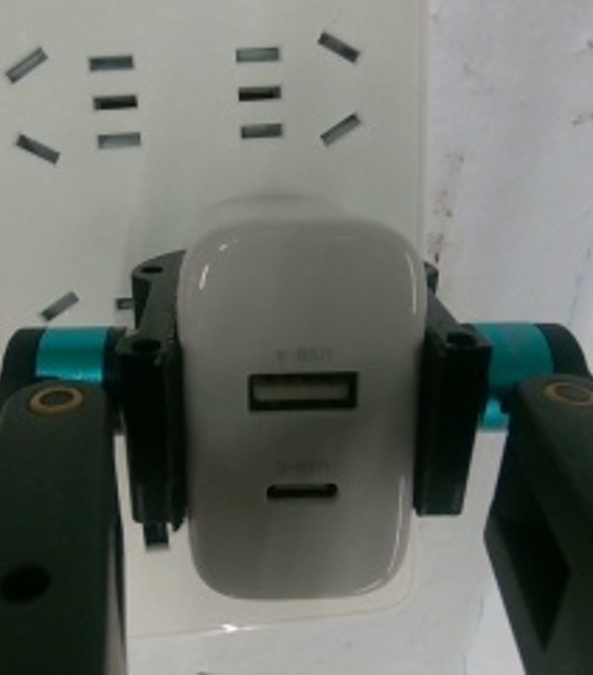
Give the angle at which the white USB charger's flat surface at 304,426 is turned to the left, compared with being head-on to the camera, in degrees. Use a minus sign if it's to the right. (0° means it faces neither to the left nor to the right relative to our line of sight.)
-10
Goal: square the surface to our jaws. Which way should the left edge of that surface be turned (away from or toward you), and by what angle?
turn it 2 degrees away from me
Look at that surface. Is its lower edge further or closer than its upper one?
further
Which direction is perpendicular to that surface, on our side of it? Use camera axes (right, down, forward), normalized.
[0.15, 0.24, -0.96]
